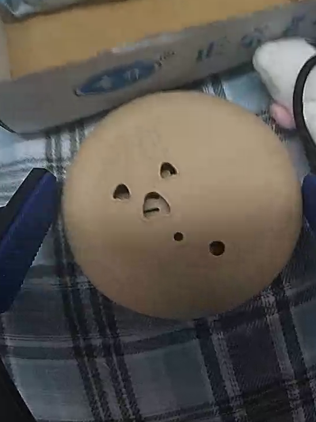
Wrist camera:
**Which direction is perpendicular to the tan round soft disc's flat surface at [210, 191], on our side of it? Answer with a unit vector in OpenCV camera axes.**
x=-0.06, y=-0.12, z=-0.99

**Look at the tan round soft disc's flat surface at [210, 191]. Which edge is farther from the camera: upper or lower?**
upper

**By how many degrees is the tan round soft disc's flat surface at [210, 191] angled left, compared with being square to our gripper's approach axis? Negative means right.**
1

